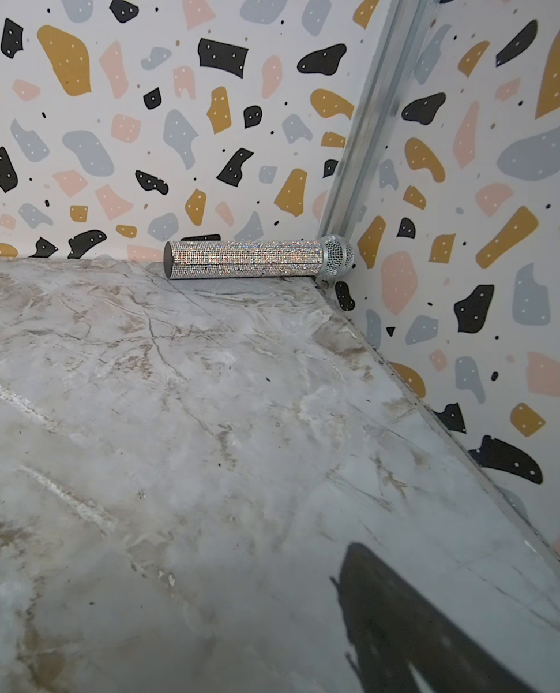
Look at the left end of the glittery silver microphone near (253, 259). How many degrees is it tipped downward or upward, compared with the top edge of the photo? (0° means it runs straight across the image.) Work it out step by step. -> Ends: left (164, 261); right (353, 258)
Result: 1 deg downward.
